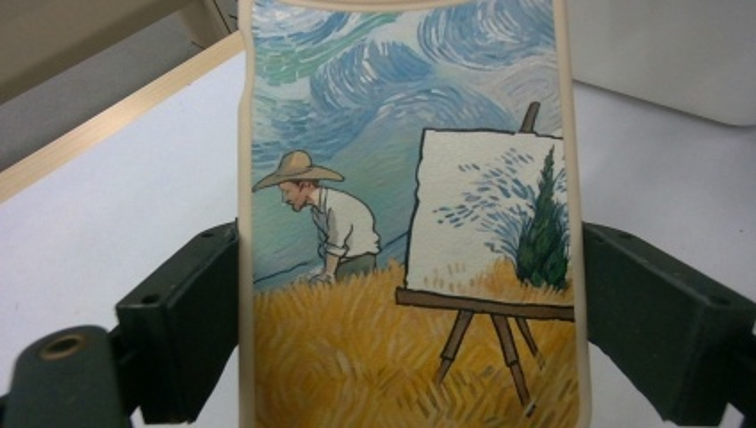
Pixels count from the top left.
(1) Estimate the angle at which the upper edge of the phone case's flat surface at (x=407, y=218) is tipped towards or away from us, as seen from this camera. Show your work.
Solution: Normal (right, down, forward): (0.02, -0.09, -1.00)
Result: 5° away
